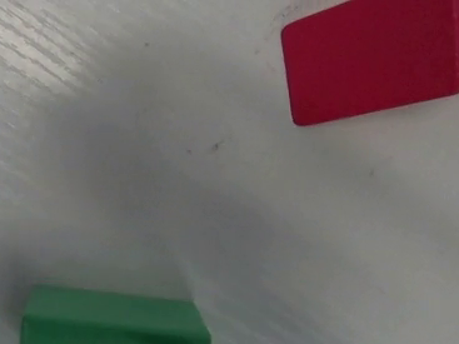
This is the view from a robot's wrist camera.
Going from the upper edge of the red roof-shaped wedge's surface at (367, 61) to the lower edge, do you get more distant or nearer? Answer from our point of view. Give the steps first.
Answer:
Normal (right, down, forward): x=-0.56, y=0.32, z=-0.76
Result: More distant
